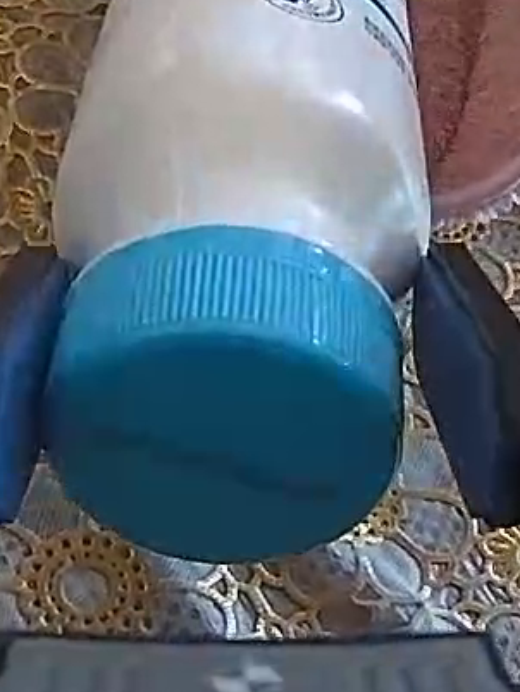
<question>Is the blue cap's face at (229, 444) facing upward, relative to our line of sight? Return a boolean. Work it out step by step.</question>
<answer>Normal (right, down, forward): (0.00, 0.60, -0.80)
Result: False</answer>
